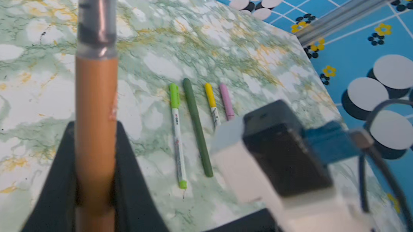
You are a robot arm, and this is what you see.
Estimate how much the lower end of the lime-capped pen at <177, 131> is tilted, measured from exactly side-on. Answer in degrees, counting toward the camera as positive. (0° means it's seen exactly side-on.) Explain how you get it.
Ends: lower <182, 188>; upper <172, 83>
Axis, upper to lower (right, down, forward): x=0.09, y=0.93, z=-0.36
Result: 19
